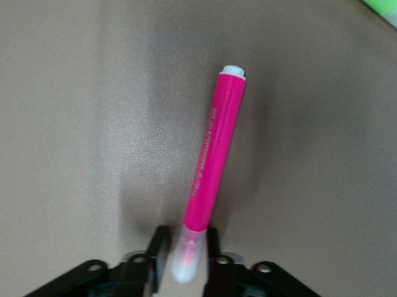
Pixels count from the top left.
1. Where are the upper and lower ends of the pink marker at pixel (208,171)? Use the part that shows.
(236,66) and (179,282)
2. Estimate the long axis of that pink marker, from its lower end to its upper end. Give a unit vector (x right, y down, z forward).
x=0.24, y=-0.96, z=-0.16
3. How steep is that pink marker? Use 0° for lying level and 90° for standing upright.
1°.
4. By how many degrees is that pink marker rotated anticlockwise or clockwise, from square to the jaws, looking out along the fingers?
15° clockwise.
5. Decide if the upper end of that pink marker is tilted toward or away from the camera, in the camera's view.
Toward.
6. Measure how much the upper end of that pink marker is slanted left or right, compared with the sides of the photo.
15° right.
